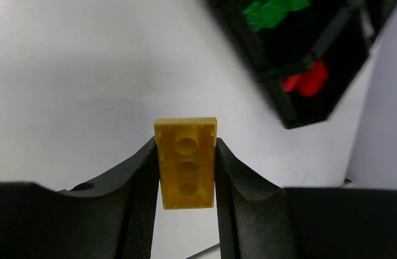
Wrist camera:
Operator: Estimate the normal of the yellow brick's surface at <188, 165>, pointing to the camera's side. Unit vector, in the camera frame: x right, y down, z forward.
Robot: x=0.06, y=0.49, z=-0.87
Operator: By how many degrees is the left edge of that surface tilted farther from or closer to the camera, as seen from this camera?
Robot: closer by 2°
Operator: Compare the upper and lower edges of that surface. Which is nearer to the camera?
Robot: upper
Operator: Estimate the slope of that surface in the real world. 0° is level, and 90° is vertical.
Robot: 33°
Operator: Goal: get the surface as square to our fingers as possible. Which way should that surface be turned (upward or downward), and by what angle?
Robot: turn it down by 25°
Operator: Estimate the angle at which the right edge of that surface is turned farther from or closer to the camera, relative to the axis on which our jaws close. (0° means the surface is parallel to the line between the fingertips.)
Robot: farther by 4°
